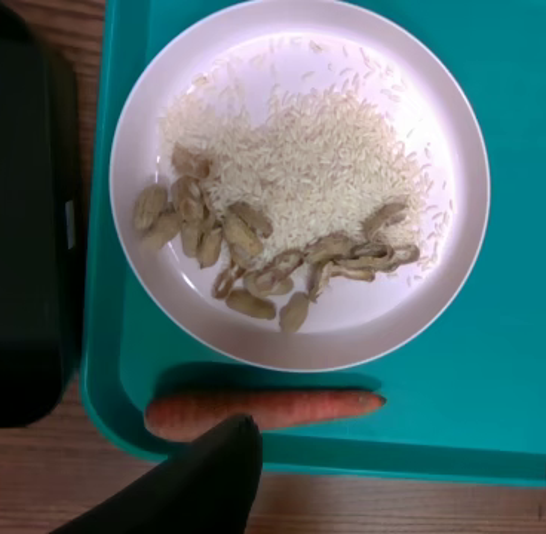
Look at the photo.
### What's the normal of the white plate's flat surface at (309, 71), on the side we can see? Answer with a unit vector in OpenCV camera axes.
(-0.07, 0.24, -0.97)

